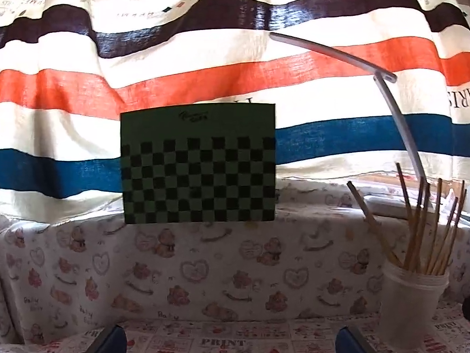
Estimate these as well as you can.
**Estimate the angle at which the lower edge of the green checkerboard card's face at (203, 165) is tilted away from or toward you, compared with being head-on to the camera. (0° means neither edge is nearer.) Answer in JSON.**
{"direction": "away", "degrees": 1}

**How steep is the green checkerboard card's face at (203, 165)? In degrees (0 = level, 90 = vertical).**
86°.

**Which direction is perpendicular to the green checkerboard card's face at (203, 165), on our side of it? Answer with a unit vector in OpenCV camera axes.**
(0.03, 0.05, -1.00)

